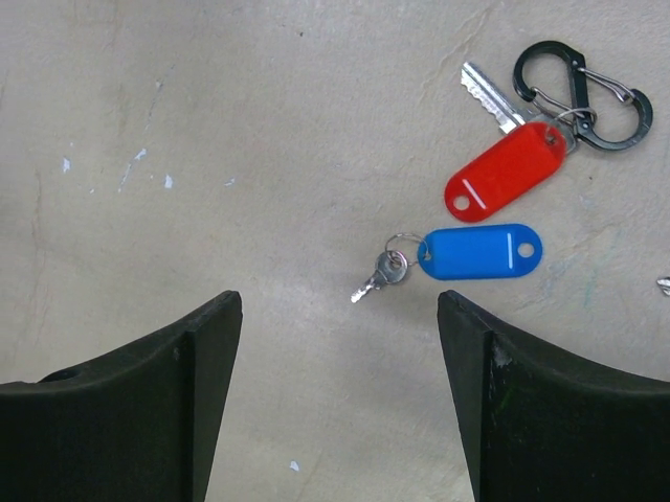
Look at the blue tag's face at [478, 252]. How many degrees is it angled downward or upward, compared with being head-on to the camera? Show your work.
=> Normal (right, down, forward): [-0.29, 0.13, -0.95]
Result: 8° downward.
